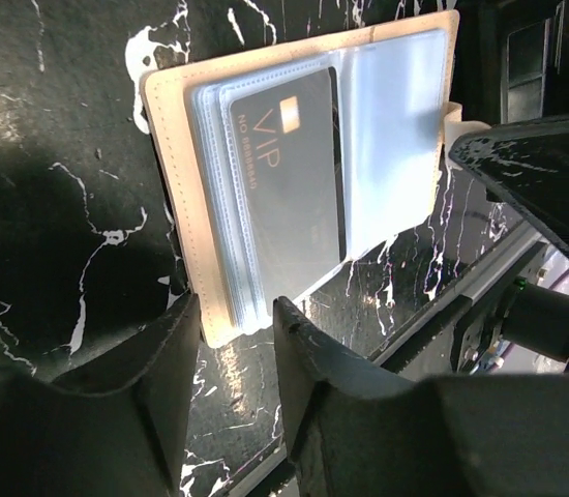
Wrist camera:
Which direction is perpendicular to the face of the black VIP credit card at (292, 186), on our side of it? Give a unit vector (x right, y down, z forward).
[0.71, 0.26, -0.65]
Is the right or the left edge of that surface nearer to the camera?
the left edge
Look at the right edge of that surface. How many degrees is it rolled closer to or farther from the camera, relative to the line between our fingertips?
40 degrees farther from the camera
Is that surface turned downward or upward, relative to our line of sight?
downward
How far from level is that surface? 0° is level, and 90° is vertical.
2 degrees
